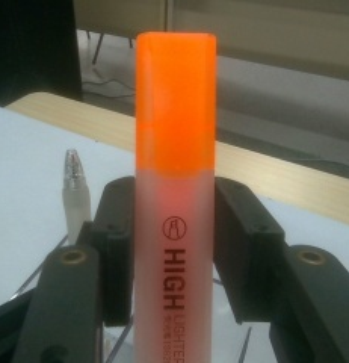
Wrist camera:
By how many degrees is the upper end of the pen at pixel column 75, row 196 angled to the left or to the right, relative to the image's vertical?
Left by 2 deg.
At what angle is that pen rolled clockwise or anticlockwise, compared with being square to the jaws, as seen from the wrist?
Anticlockwise by 1 deg.
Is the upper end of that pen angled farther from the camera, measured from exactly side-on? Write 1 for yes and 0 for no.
0
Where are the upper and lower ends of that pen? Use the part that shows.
column 73, row 148 and column 77, row 243
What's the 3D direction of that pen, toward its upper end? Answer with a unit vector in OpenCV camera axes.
(0.01, -0.99, -0.16)
